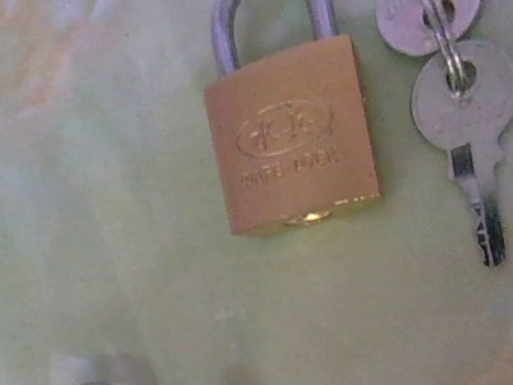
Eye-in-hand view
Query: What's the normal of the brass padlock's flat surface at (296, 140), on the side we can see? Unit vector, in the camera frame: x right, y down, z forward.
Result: [-0.38, -0.13, -0.92]
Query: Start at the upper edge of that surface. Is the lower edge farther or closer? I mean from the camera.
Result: closer
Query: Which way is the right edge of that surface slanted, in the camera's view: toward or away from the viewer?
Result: toward the viewer
